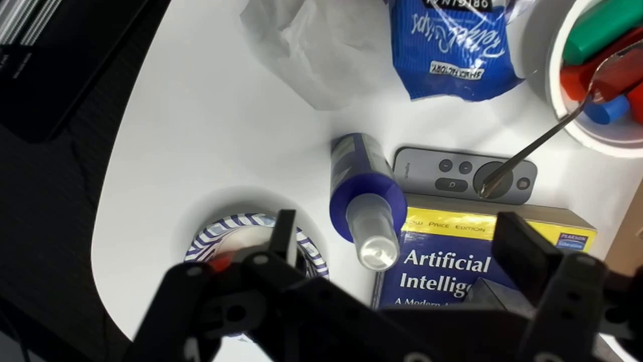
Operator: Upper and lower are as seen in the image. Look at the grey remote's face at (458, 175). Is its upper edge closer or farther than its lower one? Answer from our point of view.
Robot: closer
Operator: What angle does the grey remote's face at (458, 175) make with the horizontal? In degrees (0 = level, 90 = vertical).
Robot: 3 degrees
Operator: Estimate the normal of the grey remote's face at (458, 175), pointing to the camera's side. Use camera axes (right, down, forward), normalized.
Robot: (-0.05, 0.27, -0.96)
